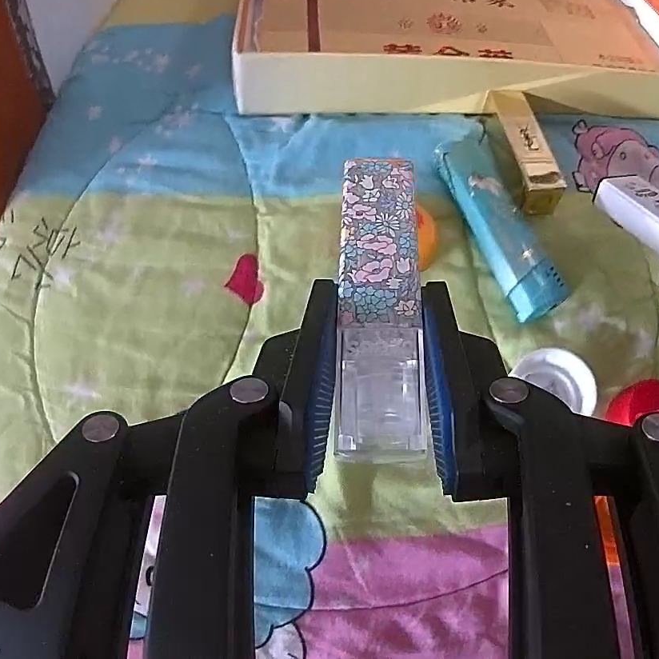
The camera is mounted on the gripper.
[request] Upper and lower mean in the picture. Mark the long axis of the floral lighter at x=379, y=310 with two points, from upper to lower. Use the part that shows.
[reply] x=380, y=158 and x=379, y=461
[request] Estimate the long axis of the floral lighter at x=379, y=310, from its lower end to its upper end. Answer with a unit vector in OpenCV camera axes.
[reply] [0.05, -0.93, 0.36]
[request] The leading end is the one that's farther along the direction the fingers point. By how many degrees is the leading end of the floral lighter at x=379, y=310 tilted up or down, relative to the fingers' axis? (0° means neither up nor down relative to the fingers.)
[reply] 35° up.
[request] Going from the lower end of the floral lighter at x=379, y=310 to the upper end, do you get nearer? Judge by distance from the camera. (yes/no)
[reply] No.
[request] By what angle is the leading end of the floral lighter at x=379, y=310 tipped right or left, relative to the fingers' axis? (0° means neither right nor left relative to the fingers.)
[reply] 0°.
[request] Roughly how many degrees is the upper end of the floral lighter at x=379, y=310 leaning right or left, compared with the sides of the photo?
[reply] 0°.
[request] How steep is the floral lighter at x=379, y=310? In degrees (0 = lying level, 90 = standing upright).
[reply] 3°.
